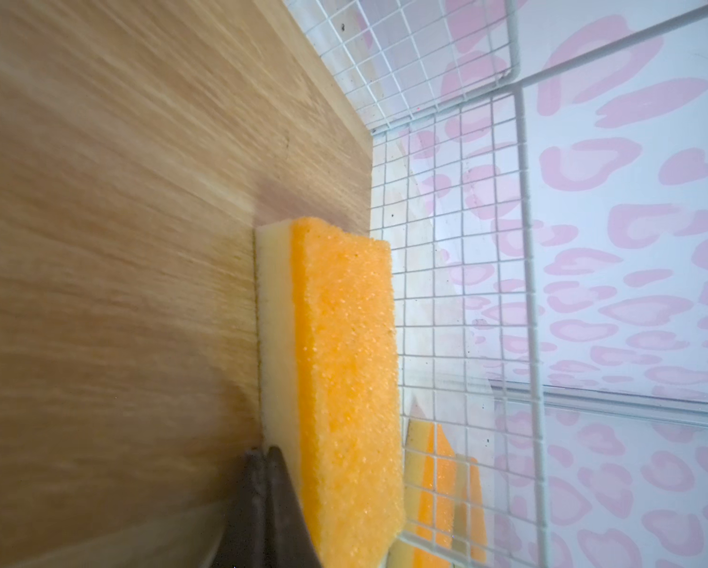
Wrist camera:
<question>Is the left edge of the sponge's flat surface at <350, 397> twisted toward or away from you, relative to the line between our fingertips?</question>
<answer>toward</answer>
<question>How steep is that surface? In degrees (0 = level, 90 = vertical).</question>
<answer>3 degrees</answer>
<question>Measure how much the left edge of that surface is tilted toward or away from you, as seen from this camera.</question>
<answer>toward by 62 degrees</answer>
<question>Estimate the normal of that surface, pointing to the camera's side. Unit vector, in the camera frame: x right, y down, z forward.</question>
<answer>(0.88, -0.07, -0.46)</answer>
